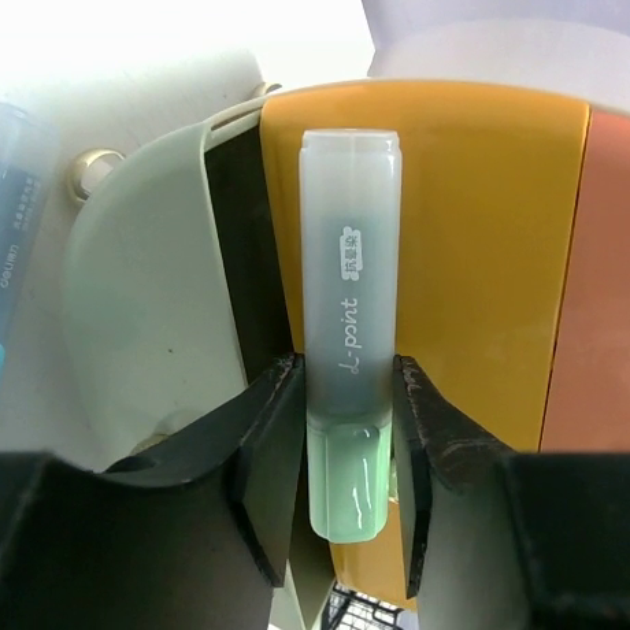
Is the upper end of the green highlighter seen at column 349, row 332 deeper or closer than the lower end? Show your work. Ends: upper column 351, row 129; lower column 347, row 542
Axis, lower to upper (right, down, forward): (-0.02, -0.91, -0.42)
Result: Closer.
